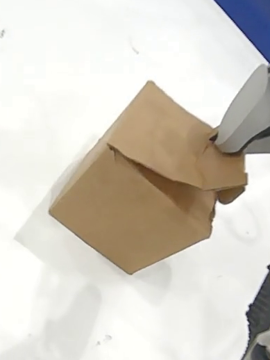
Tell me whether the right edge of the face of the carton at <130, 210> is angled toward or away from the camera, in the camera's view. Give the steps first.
Normal (right, down, forward): (-0.30, 0.59, -0.75)
Result: Toward the camera
